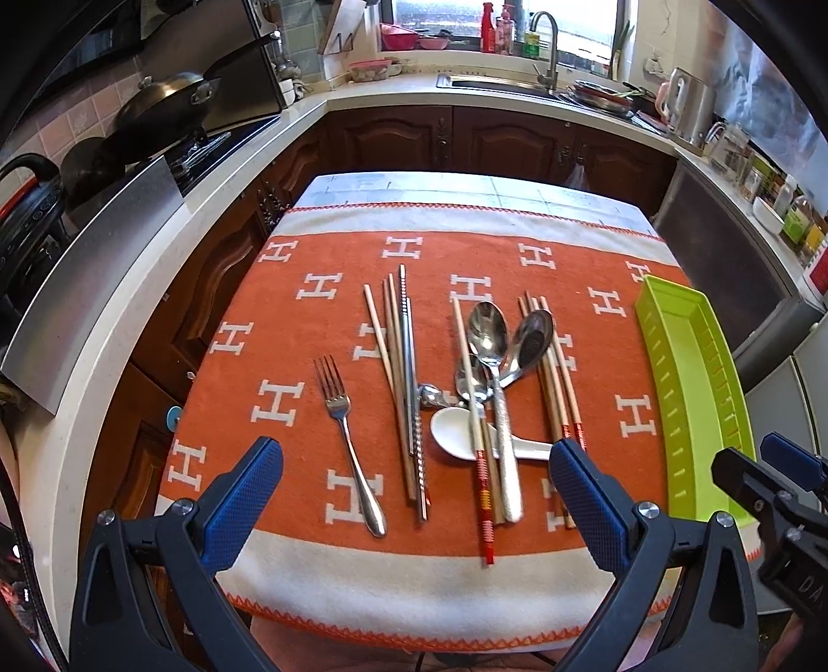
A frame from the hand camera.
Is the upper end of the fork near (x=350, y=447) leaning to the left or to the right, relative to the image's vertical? to the left
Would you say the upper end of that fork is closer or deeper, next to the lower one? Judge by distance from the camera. deeper
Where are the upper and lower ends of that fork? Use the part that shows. (x=324, y=355) and (x=381, y=537)
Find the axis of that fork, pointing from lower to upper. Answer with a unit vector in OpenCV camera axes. (-0.36, -0.74, 0.56)
